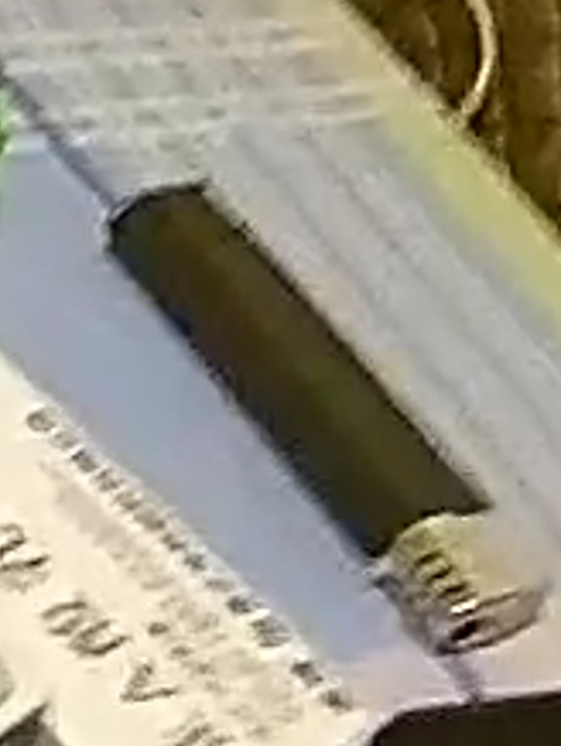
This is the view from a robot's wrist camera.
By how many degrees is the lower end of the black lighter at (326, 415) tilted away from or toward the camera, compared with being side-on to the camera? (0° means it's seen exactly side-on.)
20 degrees toward.
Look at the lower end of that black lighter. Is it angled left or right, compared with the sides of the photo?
Right.
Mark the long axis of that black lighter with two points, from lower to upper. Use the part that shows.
(509, 642) and (134, 194)
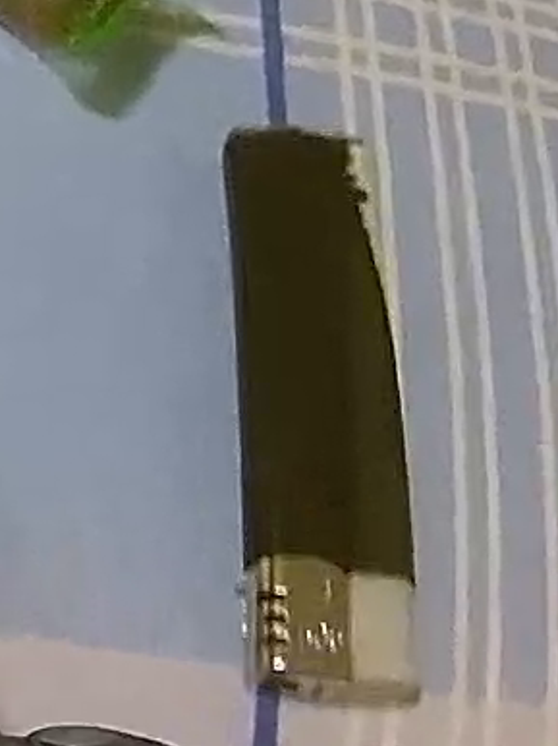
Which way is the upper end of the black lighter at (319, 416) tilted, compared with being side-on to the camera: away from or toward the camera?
Away.
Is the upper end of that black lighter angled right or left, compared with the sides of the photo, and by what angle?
5 degrees left.
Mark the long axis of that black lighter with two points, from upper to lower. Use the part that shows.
(282, 123) and (339, 709)
